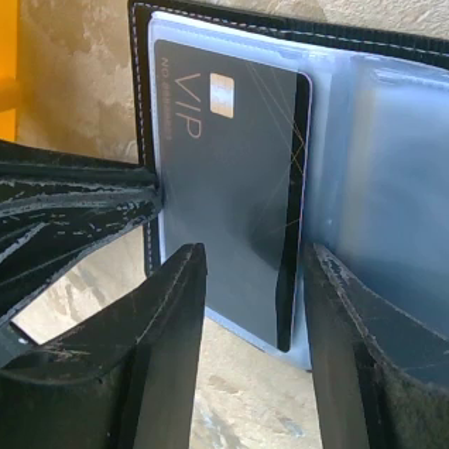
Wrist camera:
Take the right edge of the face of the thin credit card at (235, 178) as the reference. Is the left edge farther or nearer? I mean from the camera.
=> Farther.
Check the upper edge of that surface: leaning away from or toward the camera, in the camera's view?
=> Toward the camera.
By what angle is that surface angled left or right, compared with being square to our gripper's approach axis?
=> 39 deg left.
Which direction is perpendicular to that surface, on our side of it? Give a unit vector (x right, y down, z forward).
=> (-0.64, 0.41, -0.65)
